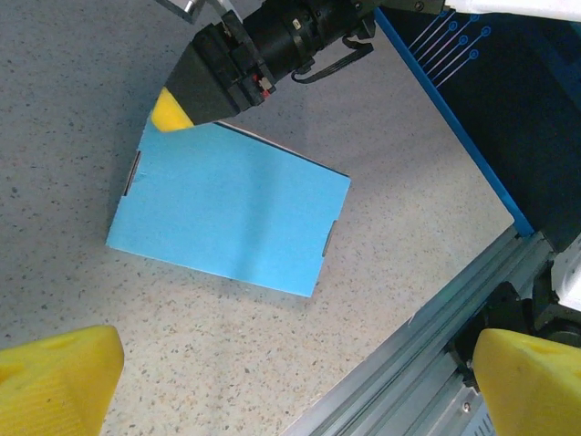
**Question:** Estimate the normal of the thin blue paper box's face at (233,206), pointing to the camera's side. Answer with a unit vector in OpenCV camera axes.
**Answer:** x=0.32, y=0.18, z=-0.93

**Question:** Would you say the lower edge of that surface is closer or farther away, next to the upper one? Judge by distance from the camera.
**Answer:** farther away

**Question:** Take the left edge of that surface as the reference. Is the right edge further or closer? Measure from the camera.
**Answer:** further

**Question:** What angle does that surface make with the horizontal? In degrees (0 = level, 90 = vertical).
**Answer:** 36 degrees

